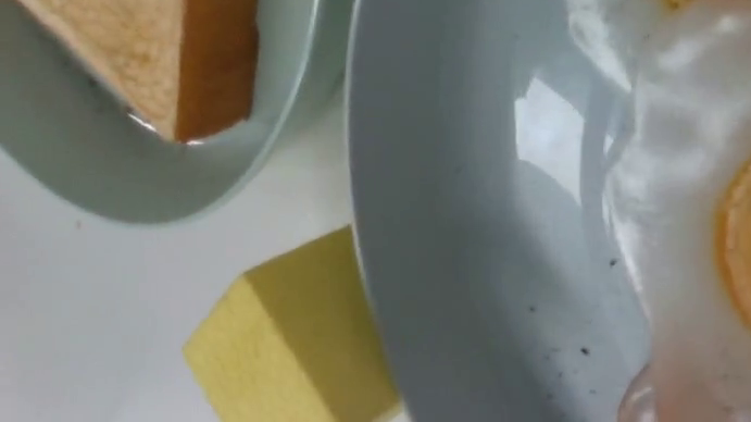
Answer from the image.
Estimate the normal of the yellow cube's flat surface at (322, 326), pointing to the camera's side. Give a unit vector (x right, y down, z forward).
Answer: x=0.21, y=-0.37, z=-0.91
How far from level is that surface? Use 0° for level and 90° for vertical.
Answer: 74°.
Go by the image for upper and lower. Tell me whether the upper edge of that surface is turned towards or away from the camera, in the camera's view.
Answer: Away from the camera.
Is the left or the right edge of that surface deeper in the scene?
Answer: The right edge.
